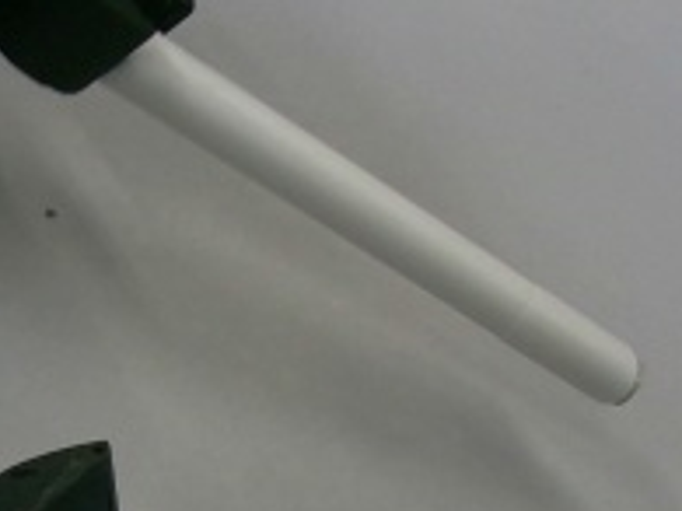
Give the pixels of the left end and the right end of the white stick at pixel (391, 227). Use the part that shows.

(119, 50) and (636, 387)

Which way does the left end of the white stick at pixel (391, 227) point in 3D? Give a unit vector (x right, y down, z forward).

[-0.85, -0.53, 0.04]

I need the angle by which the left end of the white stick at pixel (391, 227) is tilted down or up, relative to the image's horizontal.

up by 33 degrees

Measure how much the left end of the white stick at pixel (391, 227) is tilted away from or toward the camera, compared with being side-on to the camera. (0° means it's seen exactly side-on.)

0 degrees

